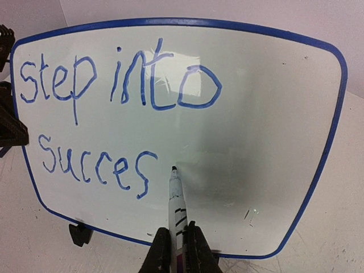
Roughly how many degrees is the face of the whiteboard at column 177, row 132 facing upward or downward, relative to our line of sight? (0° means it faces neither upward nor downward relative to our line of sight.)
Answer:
20° down
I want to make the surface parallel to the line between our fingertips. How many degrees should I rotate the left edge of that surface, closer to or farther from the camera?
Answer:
Turn it 10° closer to the camera
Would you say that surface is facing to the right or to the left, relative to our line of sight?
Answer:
Left
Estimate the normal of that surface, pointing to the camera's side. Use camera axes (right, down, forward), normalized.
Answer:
[-0.16, 0.36, -0.92]
